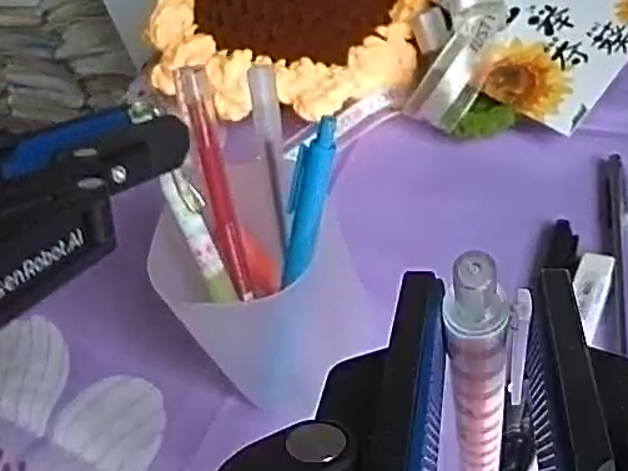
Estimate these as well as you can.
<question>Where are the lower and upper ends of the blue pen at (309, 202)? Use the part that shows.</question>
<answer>(292, 289) and (326, 115)</answer>
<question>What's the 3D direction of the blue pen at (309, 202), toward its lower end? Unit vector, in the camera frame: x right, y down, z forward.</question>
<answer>(-0.19, 0.92, 0.35)</answer>
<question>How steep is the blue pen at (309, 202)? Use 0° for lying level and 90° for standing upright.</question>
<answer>49°.</answer>
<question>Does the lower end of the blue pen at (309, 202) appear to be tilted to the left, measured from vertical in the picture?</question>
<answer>Yes.</answer>
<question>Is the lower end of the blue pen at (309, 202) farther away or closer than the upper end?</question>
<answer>Farther away.</answer>
